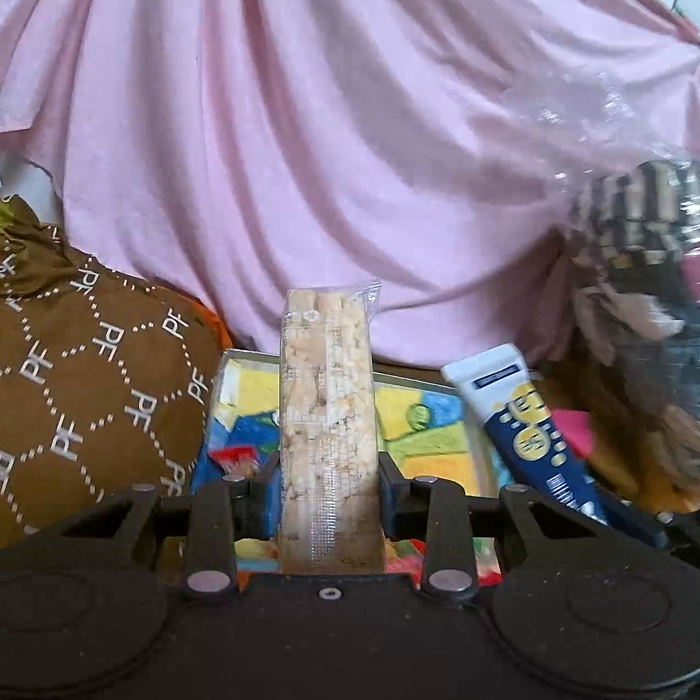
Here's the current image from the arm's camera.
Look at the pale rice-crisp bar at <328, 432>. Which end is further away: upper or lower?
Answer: the upper end
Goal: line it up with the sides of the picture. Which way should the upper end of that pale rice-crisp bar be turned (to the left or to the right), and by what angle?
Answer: turn it to the right by 1°
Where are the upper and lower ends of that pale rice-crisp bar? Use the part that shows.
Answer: <326, 288> and <330, 576>
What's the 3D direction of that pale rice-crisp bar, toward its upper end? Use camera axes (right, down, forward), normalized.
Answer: [-0.03, -0.90, 0.44]
